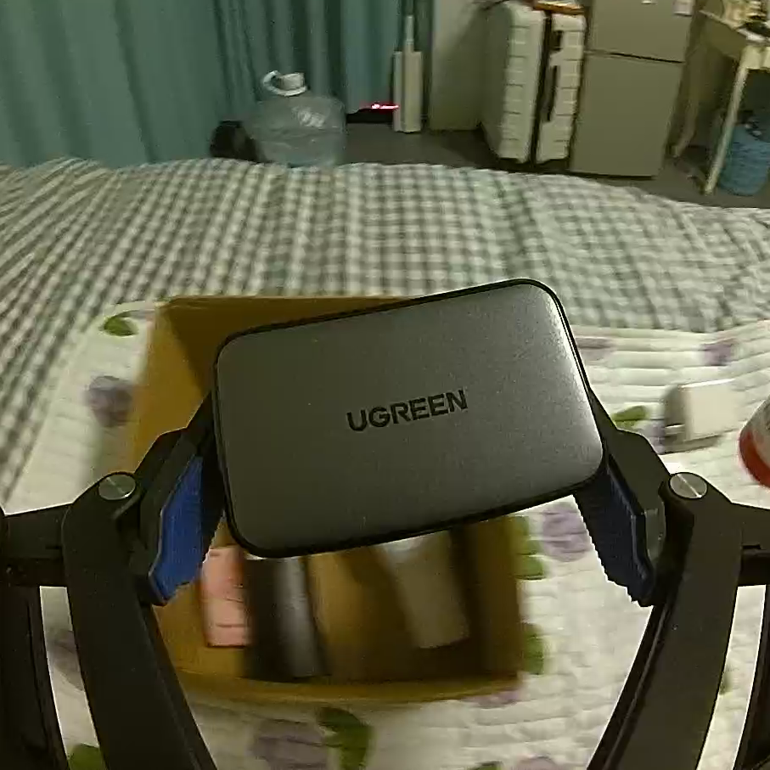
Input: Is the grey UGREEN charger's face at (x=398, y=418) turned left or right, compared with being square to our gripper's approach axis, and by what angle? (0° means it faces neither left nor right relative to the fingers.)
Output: Right by 1°
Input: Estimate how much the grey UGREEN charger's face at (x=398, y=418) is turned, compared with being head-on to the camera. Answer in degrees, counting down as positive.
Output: -7
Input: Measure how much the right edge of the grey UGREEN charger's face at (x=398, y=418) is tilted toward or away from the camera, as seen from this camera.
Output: Away from the camera by 1°
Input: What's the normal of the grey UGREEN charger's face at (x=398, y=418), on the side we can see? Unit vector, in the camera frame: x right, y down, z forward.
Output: [0.00, -0.19, -0.98]
